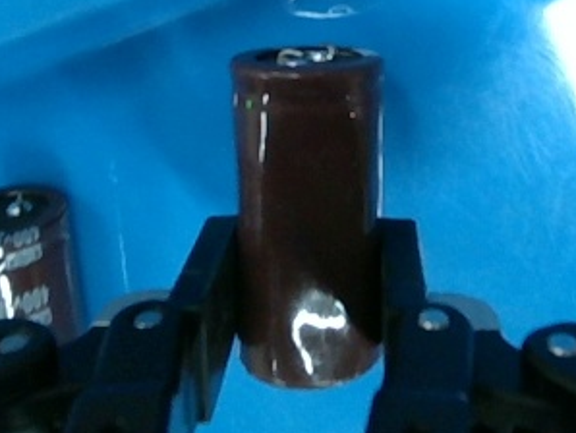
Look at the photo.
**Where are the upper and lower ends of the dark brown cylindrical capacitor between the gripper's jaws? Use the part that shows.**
(309, 47) and (304, 387)

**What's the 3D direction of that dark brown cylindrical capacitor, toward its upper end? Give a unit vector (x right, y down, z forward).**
(0.00, -0.94, -0.35)

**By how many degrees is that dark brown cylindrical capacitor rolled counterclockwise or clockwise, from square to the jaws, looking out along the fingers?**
Clockwise by 2°

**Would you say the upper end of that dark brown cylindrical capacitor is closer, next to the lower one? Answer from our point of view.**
Yep

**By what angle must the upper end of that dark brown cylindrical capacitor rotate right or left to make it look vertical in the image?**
Turn it left by 1°

